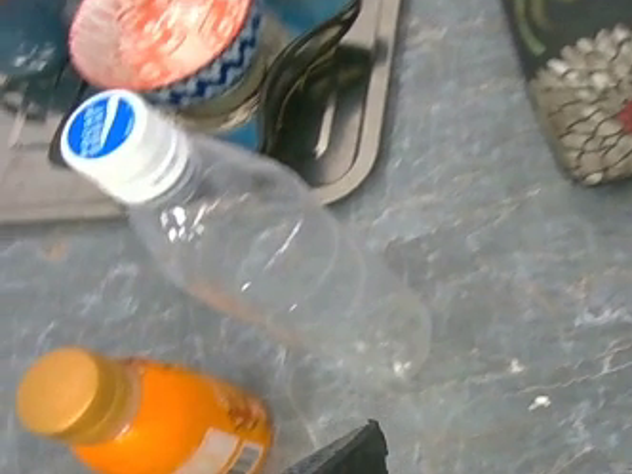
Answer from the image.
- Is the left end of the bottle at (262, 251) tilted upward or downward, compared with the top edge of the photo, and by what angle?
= Up by 35 deg.
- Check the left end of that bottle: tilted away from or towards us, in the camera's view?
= Towards.
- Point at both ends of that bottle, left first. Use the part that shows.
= (71, 115) and (419, 363)
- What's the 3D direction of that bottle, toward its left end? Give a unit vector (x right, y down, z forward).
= (-0.55, -0.47, -0.69)
